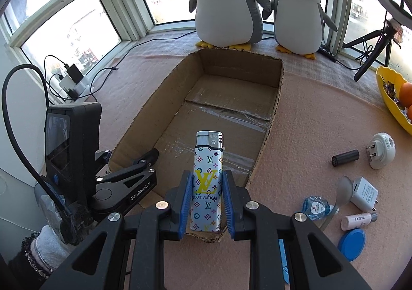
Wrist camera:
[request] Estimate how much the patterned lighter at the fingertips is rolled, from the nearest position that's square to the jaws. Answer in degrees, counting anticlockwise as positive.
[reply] -4
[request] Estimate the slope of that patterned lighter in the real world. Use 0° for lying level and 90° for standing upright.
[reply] 8 degrees
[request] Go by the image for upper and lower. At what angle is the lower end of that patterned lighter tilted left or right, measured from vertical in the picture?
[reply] 3 degrees left
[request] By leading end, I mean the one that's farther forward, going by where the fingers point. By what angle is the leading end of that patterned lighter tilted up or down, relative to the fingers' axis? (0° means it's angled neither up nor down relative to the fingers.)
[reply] 54 degrees up
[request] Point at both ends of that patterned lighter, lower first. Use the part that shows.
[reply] column 204, row 231 and column 209, row 130
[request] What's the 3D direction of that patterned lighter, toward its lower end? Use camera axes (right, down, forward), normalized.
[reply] (-0.06, 0.95, -0.30)
